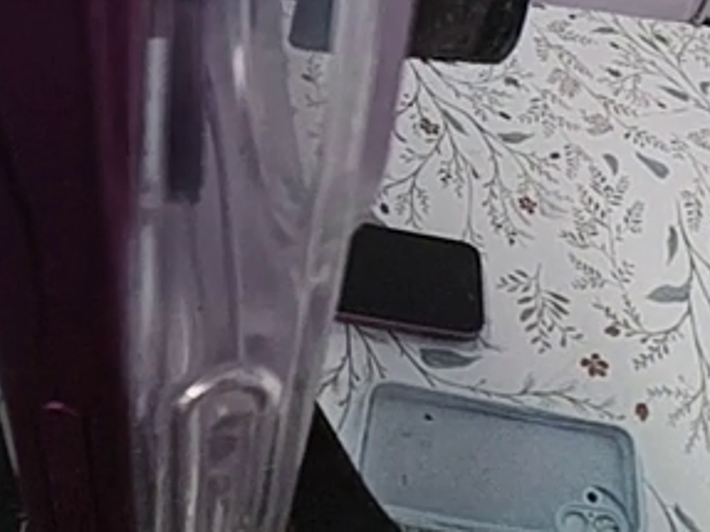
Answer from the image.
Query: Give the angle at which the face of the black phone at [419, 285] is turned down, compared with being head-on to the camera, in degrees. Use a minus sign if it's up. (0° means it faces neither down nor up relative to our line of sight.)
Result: -40
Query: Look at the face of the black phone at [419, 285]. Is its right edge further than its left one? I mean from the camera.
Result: Yep.
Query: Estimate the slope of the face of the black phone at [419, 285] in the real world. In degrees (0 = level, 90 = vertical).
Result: 1 deg.
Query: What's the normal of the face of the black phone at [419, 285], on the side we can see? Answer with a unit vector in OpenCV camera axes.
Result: [0.26, -0.63, -0.73]
